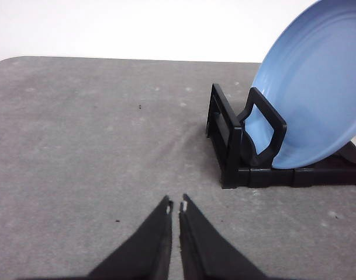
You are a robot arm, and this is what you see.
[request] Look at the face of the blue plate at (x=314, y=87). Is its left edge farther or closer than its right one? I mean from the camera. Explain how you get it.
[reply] Normal (right, down, forward): (-0.93, -0.28, -0.25)
Result: farther
